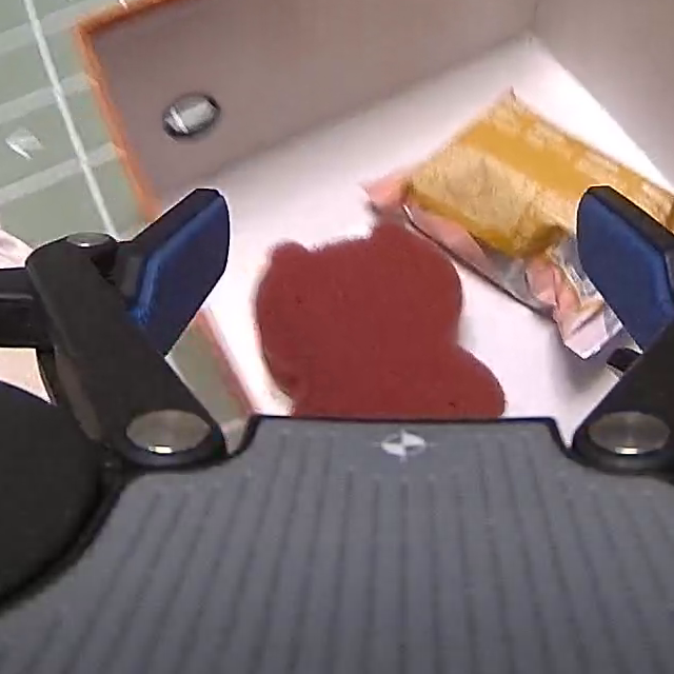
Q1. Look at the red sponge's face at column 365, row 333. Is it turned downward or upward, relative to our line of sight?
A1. Up.

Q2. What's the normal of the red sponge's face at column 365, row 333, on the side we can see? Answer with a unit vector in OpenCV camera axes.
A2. x=-0.01, y=-0.33, z=-0.94

